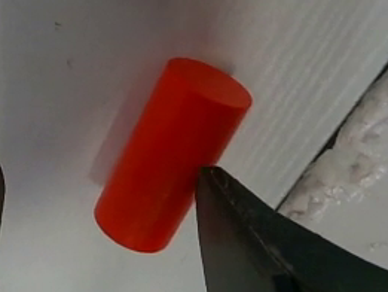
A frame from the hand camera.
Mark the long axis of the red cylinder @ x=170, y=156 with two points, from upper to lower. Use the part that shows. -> x=216, y=68 and x=123, y=245
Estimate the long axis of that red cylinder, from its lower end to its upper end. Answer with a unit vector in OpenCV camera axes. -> (0.44, -0.80, -0.41)
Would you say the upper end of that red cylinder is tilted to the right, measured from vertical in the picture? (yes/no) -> Yes.
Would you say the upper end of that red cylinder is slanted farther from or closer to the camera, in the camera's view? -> Closer to the camera.
